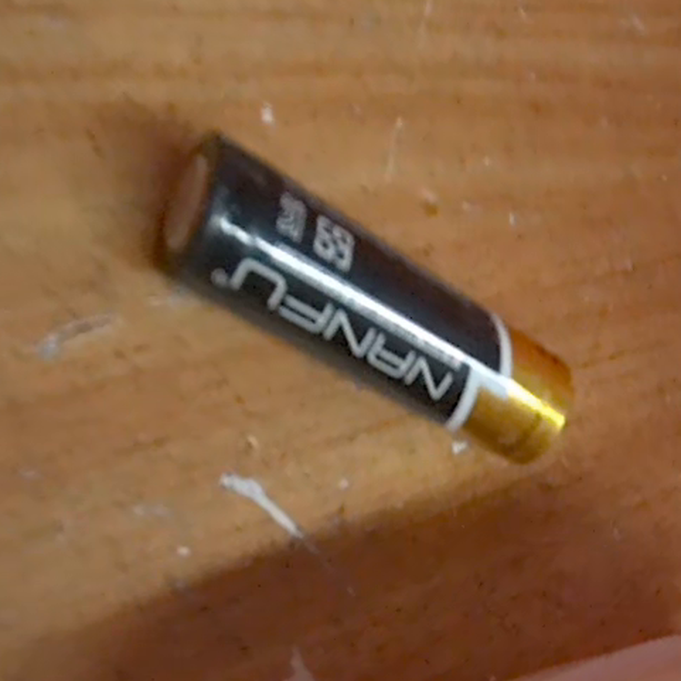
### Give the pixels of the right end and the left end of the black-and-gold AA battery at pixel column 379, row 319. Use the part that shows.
column 562, row 426 and column 172, row 198

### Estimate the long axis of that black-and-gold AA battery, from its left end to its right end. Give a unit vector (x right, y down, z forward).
x=0.84, y=0.39, z=0.39

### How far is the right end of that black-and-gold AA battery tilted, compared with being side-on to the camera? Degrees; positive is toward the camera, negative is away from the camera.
-25

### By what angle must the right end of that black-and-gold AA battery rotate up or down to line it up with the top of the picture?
Turn it up by 30 degrees

